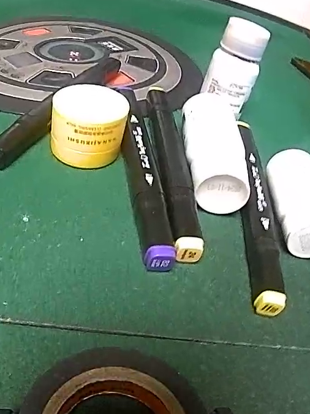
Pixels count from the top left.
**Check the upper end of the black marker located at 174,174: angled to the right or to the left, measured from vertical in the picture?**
To the left

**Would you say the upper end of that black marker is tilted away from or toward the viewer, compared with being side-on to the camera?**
Away from the viewer

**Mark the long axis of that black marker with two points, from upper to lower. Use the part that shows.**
153,87 and 192,262

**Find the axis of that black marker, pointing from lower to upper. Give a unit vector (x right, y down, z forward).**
x=-0.10, y=-0.74, z=0.66

